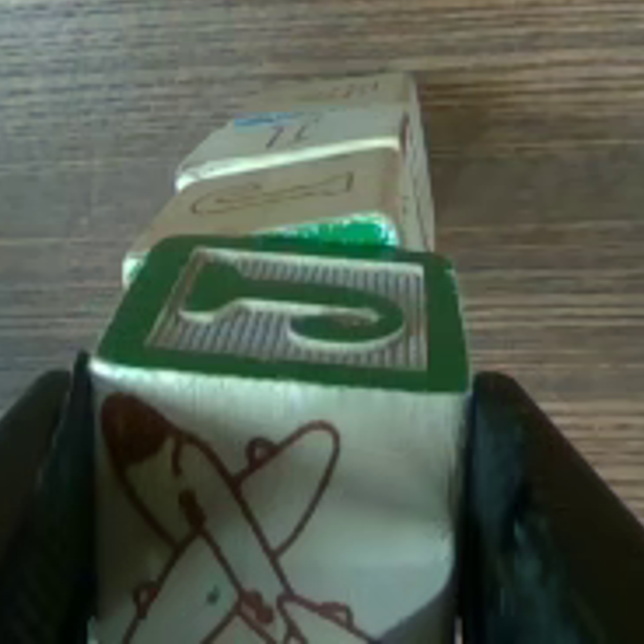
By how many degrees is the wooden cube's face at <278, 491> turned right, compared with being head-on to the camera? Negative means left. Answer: -4
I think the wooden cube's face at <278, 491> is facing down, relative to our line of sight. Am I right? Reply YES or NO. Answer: YES
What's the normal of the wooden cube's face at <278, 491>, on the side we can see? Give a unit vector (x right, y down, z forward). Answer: (-0.02, 0.40, -0.92)
